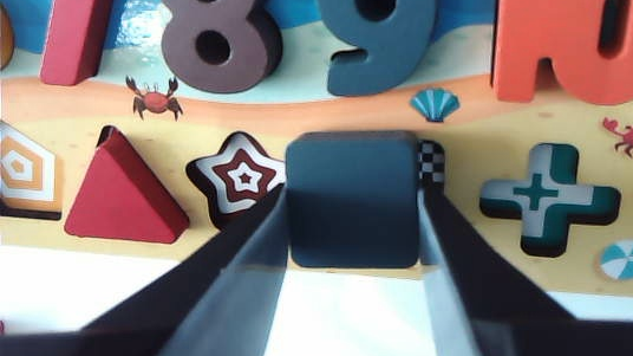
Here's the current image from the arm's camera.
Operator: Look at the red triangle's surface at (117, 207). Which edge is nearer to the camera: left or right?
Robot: The right edge
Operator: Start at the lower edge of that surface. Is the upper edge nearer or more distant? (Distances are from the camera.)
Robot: Nearer
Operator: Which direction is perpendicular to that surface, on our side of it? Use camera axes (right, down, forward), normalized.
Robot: x=-0.24, y=0.48, z=-0.85
